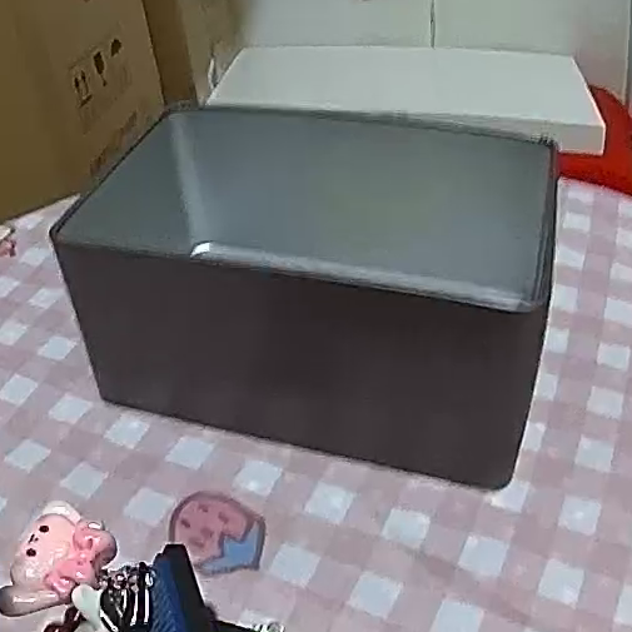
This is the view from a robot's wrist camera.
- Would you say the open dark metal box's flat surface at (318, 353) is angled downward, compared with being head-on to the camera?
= yes
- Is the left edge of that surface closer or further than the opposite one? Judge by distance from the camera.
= further
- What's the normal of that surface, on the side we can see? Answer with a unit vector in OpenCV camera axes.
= [-0.28, 0.62, -0.73]
